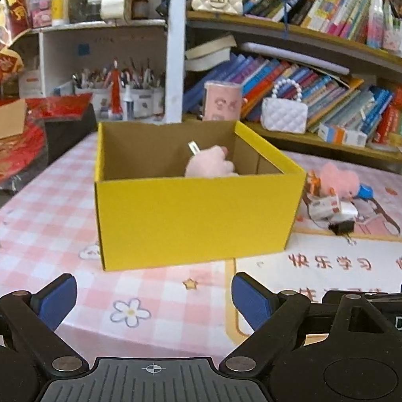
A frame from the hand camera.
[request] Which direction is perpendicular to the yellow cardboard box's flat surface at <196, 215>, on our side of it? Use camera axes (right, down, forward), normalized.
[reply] x=0.28, y=0.52, z=-0.80
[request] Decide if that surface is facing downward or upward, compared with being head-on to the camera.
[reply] Down
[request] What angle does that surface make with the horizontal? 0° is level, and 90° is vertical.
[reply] 89°
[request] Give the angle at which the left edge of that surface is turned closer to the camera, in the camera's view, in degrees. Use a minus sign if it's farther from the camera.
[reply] 19
